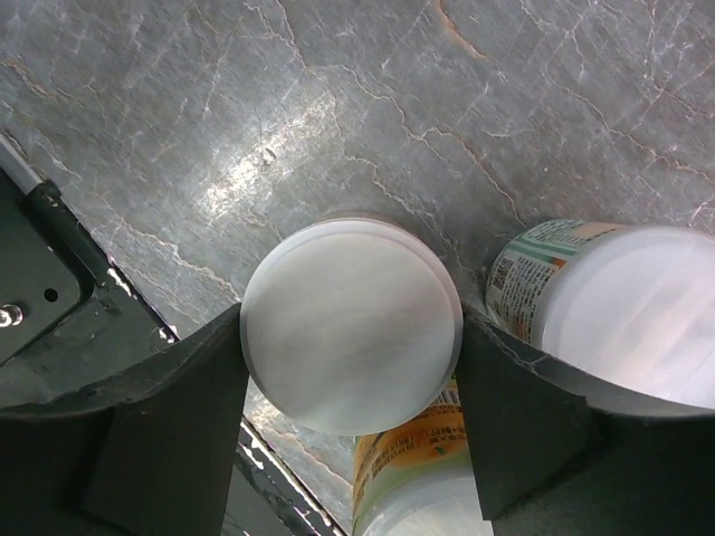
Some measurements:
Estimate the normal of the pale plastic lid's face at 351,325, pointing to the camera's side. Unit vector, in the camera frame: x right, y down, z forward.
(-0.02, 0.21, -0.98)

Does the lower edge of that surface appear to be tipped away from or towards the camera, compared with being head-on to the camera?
Away.

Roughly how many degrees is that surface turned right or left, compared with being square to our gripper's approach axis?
2 deg left.

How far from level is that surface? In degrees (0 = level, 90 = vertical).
2 deg.

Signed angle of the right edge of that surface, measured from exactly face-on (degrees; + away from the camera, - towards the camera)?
-2

